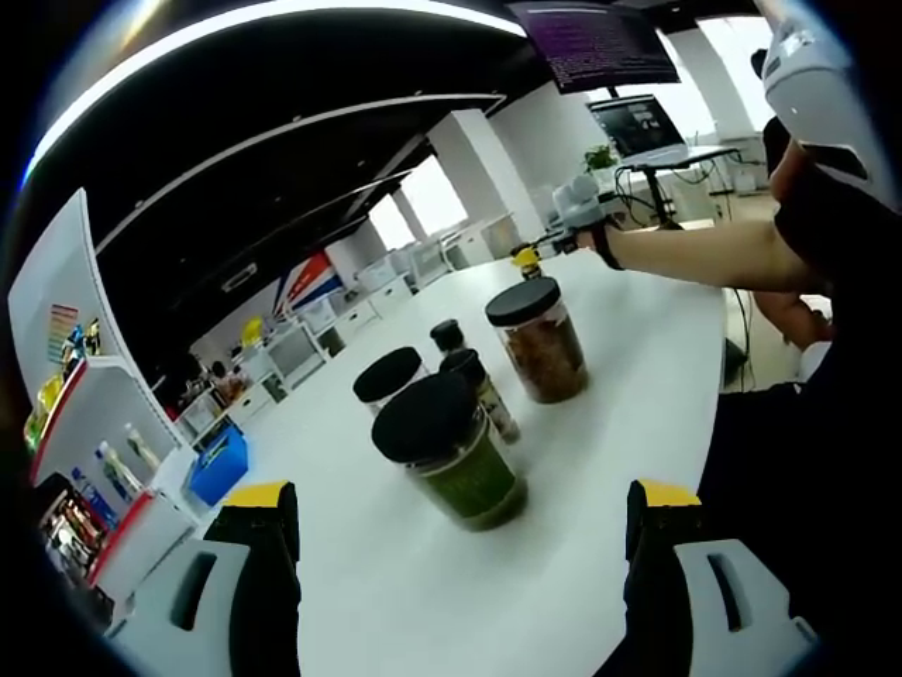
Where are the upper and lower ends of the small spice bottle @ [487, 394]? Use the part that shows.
[458, 348] and [516, 440]

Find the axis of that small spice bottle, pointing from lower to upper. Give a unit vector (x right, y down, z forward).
(-0.51, -0.80, -0.31)

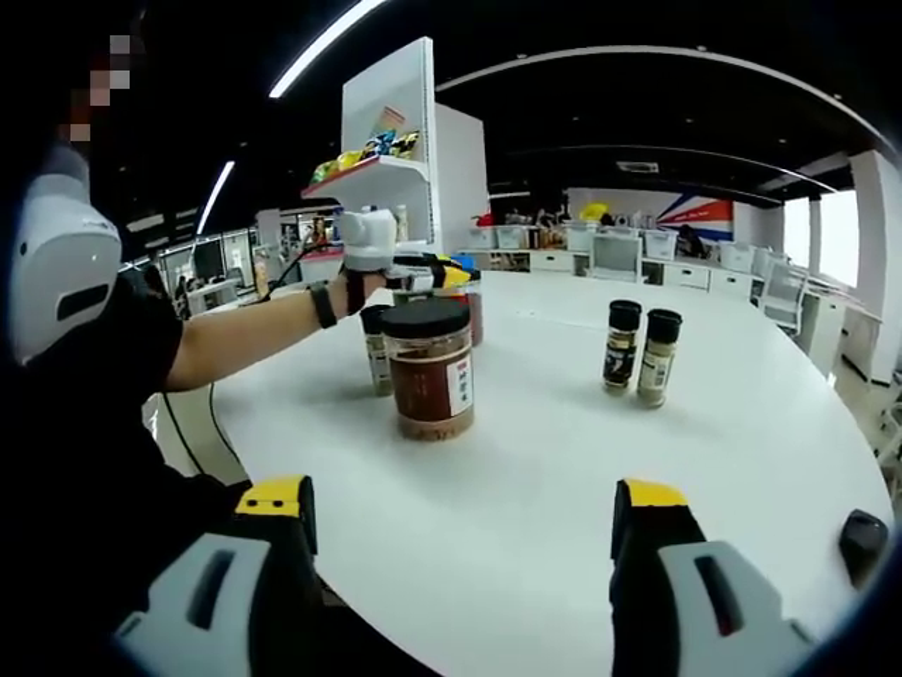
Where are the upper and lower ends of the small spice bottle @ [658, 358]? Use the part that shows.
[666, 309] and [646, 406]

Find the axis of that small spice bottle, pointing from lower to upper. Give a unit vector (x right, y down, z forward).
(-0.07, -0.94, -0.35)

